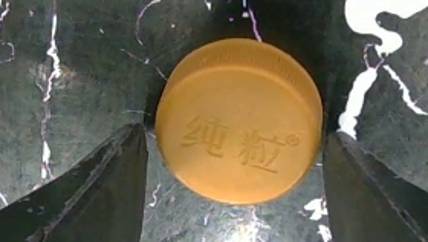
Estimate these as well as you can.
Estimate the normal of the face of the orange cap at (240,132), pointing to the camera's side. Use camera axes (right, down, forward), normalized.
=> (-0.16, 0.47, -0.87)
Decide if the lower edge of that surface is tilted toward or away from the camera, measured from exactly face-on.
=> Away
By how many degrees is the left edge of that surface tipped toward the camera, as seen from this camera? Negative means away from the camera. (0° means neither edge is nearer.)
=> -8
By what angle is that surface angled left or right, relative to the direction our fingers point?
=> 8 degrees left
